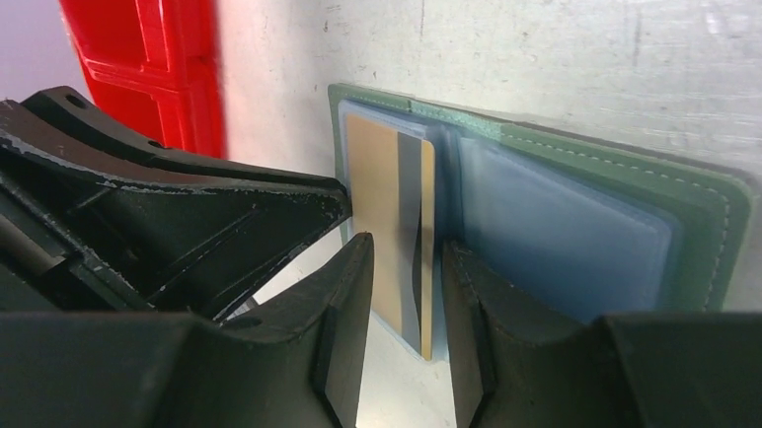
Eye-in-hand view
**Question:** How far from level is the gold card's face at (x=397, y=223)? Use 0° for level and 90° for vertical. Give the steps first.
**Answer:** Normal (right, down, forward): [-0.80, 0.27, -0.54]
Up: [-0.82, 0.32, -0.47]
Result: 5°

